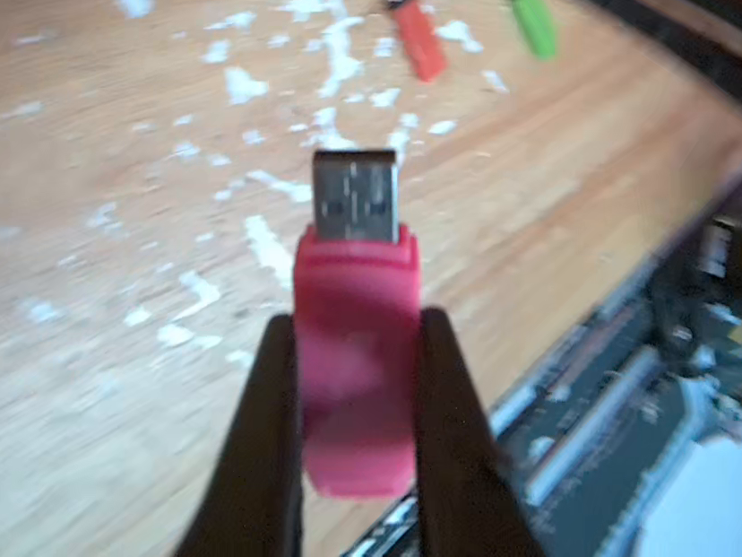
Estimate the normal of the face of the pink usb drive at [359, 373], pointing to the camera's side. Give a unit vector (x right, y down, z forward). [-0.01, 0.54, -0.84]
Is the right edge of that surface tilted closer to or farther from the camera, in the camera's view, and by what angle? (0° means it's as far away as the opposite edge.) 2° closer
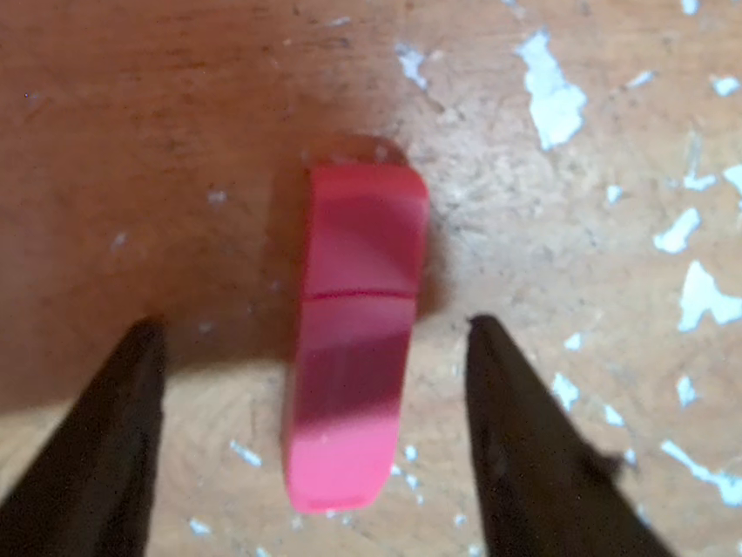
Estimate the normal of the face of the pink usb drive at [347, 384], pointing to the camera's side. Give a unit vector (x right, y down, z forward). [0.24, 0.61, -0.76]
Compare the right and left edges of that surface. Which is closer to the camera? left
